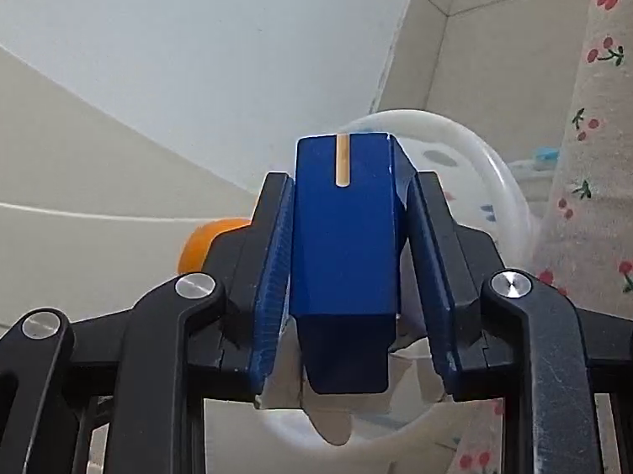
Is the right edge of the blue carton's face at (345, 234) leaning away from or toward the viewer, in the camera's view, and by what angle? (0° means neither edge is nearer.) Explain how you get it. Normal (right, down, forward): x=-0.11, y=-0.44, z=-0.89
Result: toward the viewer by 4°
